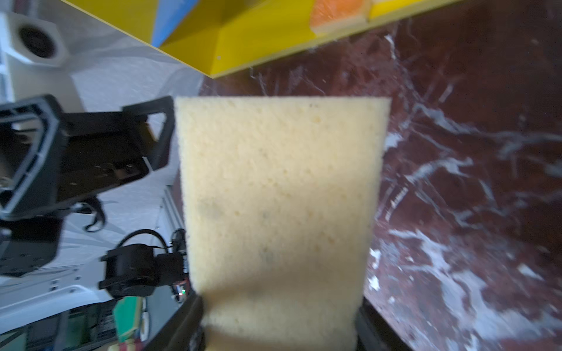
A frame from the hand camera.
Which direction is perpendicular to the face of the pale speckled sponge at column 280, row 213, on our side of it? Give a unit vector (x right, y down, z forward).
[-0.05, 0.19, -0.98]
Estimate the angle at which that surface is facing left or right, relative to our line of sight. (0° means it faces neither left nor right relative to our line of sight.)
left by 3°
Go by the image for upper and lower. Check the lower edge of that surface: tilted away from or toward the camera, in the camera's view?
away from the camera
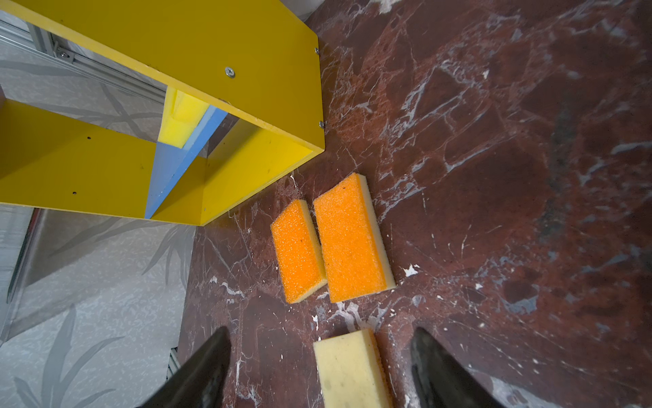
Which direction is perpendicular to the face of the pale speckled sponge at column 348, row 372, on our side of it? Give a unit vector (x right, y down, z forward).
[-0.70, -0.17, -0.69]
